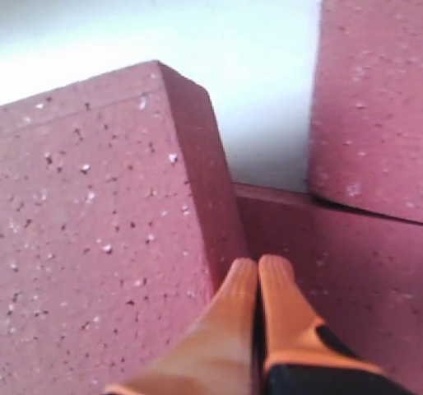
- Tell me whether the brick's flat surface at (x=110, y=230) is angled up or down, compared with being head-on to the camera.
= down
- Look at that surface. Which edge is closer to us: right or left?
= right
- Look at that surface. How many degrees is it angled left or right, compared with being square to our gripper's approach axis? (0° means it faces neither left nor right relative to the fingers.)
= 7 degrees left
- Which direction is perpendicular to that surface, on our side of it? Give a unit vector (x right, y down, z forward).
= x=-0.22, y=0.14, z=-0.97
